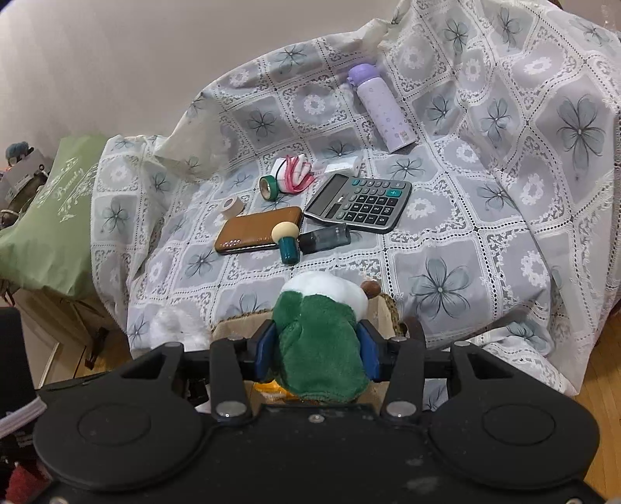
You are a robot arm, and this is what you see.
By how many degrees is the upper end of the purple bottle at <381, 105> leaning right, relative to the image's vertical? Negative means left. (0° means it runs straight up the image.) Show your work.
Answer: Ends: upper <356, 65>; lower <405, 146>
Result: -31
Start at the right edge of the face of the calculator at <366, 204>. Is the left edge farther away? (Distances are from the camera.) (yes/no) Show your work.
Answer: Normal (right, down, forward): (-0.32, -0.67, -0.67)
Result: yes
